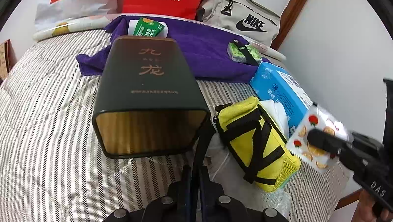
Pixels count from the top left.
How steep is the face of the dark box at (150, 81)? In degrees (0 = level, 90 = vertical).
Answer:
1°
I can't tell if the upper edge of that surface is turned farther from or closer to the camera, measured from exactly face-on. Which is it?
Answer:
Farther from the camera
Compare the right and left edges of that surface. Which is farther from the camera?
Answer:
The right edge
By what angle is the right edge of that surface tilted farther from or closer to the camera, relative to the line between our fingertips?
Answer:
Farther from the camera by 16°
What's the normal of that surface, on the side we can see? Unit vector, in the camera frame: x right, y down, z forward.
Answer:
[0.31, -0.66, -0.69]
